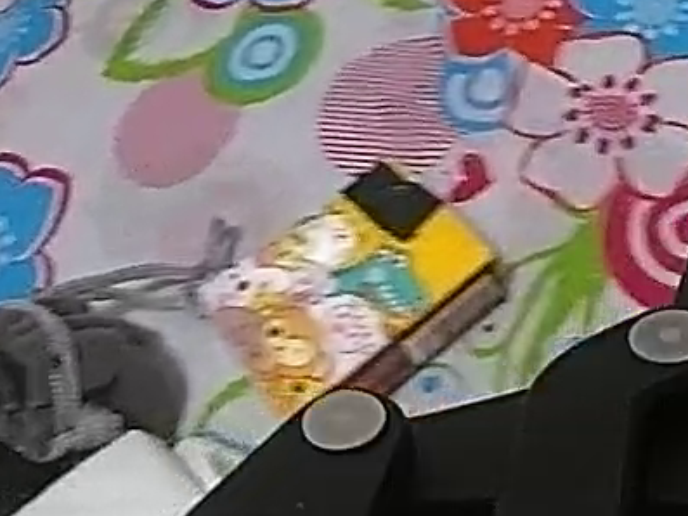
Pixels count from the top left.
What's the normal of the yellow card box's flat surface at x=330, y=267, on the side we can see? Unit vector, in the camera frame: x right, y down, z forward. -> [-0.35, -0.56, -0.75]
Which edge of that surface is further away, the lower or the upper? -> Upper
